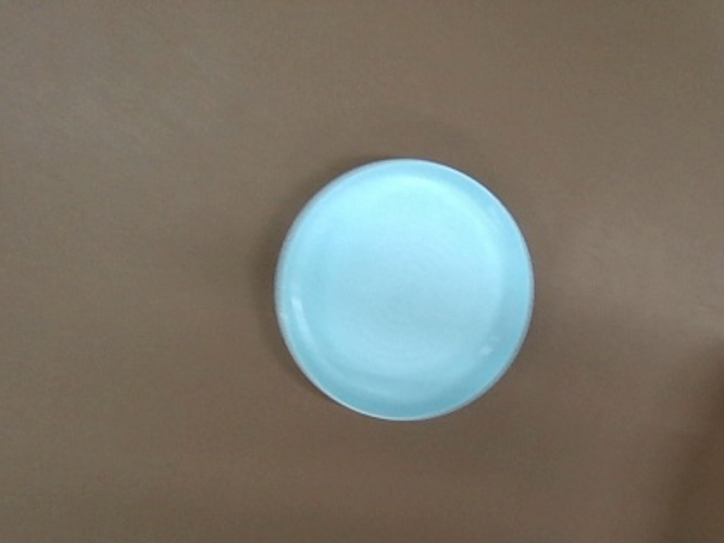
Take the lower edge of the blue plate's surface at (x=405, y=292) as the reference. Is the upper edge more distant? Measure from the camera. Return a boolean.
False
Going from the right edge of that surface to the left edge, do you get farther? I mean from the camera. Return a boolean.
False
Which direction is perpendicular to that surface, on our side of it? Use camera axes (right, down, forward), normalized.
[0.16, 0.12, -0.98]
